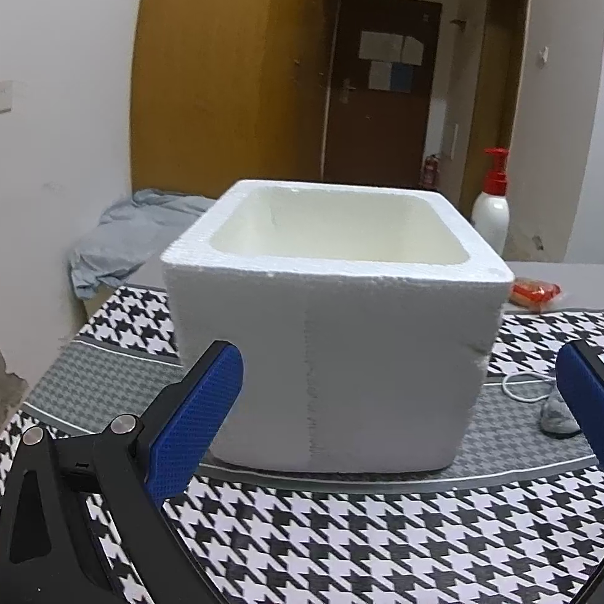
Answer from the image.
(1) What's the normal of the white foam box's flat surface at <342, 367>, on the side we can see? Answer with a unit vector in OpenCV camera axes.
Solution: x=-0.07, y=0.52, z=-0.85
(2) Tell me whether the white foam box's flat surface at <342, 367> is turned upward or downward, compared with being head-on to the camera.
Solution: down
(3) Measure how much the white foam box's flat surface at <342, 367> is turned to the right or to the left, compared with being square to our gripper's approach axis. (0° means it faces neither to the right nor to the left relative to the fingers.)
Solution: right by 8 degrees
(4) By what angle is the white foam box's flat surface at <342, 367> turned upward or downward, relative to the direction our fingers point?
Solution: down by 6 degrees
